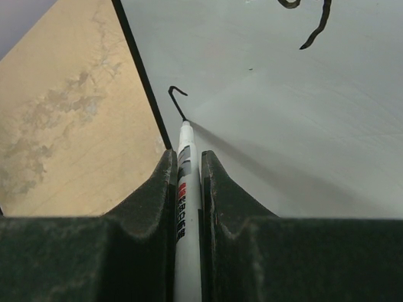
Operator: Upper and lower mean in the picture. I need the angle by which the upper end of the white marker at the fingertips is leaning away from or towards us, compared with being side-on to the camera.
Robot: 59 deg away.
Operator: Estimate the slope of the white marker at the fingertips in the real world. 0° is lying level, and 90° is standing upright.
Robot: 36 deg.
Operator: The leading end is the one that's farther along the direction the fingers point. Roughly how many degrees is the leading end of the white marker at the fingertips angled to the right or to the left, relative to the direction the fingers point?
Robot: 1 deg left.
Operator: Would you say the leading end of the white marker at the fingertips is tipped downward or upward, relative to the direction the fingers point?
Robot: Down.
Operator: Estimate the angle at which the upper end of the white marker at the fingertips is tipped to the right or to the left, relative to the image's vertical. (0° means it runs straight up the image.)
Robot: 0 deg.
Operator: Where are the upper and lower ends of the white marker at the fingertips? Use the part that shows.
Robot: (188, 120) and (188, 301)
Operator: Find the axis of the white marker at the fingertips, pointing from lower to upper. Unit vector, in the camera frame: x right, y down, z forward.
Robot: [-0.03, -0.45, 0.89]
